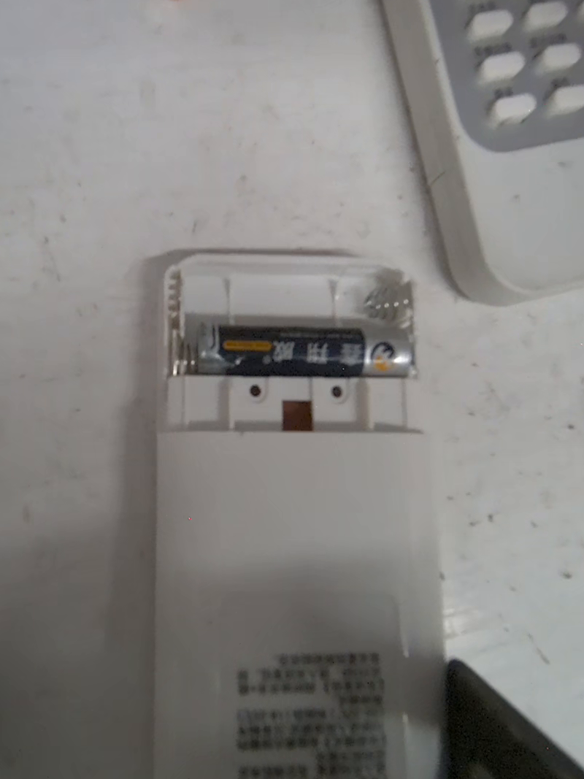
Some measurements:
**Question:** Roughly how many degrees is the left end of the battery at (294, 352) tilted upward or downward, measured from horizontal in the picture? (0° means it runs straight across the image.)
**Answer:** 0°.

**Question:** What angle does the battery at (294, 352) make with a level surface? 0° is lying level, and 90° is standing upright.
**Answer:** 2°.

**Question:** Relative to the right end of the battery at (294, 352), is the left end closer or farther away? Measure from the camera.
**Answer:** Closer.

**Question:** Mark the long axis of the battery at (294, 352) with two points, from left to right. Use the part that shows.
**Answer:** (185, 351) and (413, 352)

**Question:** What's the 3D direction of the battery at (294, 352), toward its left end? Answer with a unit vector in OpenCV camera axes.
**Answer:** (-0.96, 0.00, -0.27)

